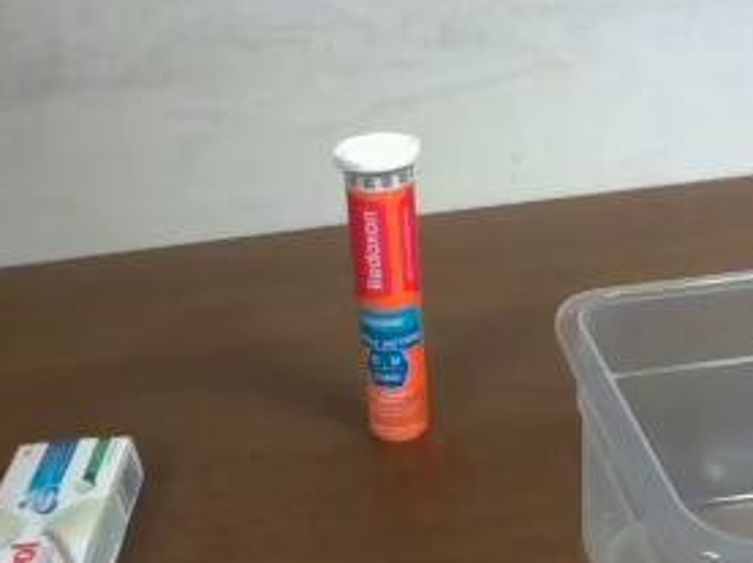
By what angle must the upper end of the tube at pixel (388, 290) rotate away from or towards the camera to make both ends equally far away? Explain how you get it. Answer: Ends: upper (374, 133); lower (402, 442)
Axis, lower to upper (right, down, forward): (-0.09, -0.86, -0.50)
Result: Turn it away from the camera by 32°.
